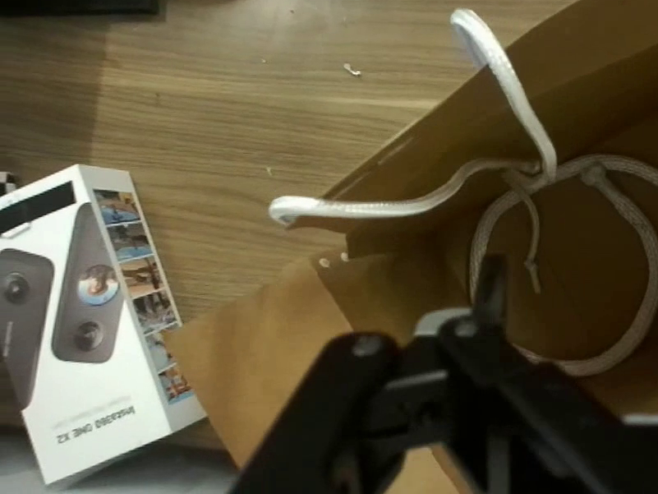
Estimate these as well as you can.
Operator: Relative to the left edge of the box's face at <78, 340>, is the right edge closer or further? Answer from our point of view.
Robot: Closer
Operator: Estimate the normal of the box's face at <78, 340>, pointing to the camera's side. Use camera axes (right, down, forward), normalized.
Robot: x=-0.35, y=0.00, z=-0.94
